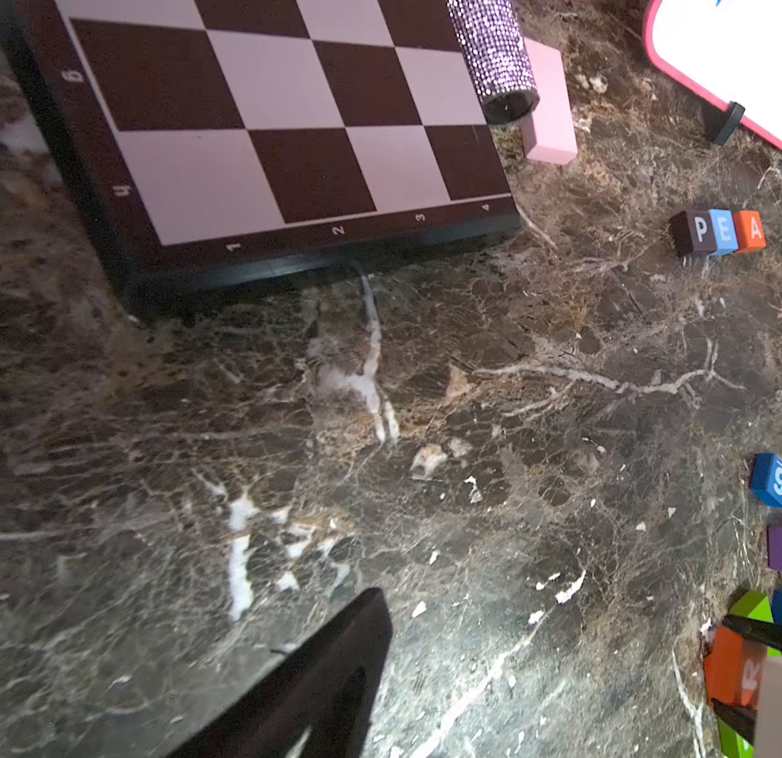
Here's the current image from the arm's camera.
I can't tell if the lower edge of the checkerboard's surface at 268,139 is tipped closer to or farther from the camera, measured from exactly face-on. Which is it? closer to the camera
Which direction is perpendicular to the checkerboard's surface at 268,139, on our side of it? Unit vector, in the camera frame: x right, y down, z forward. [0.21, -0.11, -0.97]
